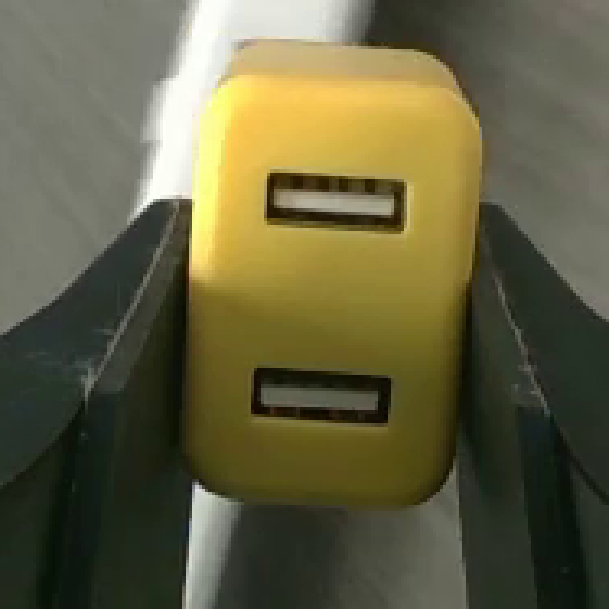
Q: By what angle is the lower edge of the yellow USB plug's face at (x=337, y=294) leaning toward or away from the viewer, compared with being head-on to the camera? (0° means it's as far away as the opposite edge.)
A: 16 deg away from the viewer
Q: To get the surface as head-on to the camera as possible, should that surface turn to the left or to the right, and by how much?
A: Turn it 3 deg to the right
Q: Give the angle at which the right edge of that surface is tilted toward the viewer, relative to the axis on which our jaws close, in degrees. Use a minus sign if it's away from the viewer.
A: 2
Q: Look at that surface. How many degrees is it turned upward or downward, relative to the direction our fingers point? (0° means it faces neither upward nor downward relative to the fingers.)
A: 43 deg upward
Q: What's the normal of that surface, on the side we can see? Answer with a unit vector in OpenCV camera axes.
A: [-0.07, 0.29, -0.96]
